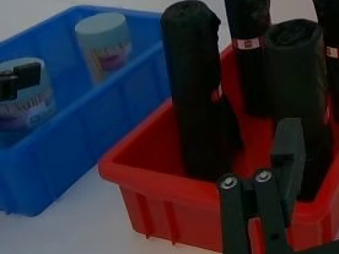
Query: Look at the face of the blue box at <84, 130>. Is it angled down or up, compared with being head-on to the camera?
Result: Down.
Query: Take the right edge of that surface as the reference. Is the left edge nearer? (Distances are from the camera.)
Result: Yes.
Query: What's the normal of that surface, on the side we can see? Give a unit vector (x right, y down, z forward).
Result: x=0.81, y=0.26, z=-0.53
